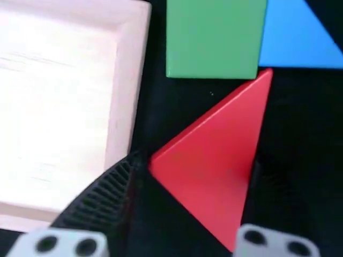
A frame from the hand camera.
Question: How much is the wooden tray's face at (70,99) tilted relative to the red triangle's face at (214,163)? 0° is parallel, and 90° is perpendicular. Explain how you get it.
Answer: Normal (right, down, forward): [-0.05, 0.36, -0.93]
Other normal: [-0.02, 0.34, -0.94]
Result: 2 degrees

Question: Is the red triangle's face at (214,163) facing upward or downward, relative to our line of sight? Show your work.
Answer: Normal (right, down, forward): [-0.02, 0.34, -0.94]
Result: down

